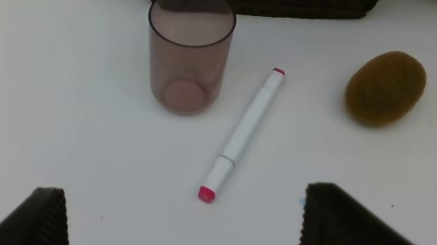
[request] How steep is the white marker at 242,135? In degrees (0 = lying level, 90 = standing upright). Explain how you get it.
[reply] Ends: upper 281,69; lower 203,201
Axis, lower to upper (right, down, forward): [0.45, -0.70, 0.55]
Up: [0.12, -0.58, -0.81]
Result: 1°.
